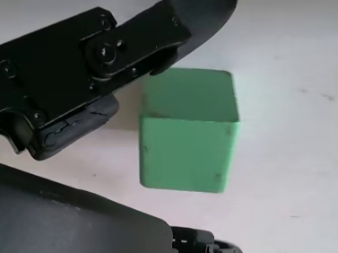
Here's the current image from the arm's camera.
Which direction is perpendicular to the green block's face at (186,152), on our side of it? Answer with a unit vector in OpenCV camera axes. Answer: [-0.07, 0.60, -0.80]
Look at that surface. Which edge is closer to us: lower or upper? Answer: The upper edge.
